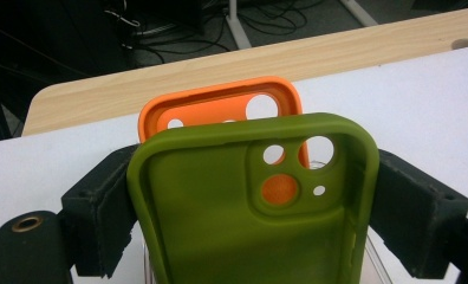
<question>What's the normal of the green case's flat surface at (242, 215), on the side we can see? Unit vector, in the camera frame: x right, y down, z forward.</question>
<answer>[0.09, 0.39, -0.92]</answer>
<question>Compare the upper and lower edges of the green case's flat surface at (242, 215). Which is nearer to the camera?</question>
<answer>The upper edge.</answer>
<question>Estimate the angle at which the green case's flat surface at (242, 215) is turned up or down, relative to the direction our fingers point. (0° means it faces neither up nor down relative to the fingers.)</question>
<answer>5° down.</answer>
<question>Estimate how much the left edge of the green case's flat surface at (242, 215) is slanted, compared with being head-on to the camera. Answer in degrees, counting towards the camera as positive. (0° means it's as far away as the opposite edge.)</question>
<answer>8</answer>
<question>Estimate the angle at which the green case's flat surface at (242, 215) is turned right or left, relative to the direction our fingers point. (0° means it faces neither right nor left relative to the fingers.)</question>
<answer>3° right.</answer>
